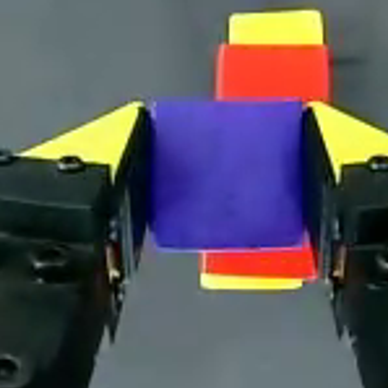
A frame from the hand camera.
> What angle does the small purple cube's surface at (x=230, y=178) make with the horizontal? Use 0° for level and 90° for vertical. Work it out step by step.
Normal (right, down, forward): (-0.09, 0.13, -0.99)
Up: (-0.18, 0.07, -0.98)
Result: 6 deg.
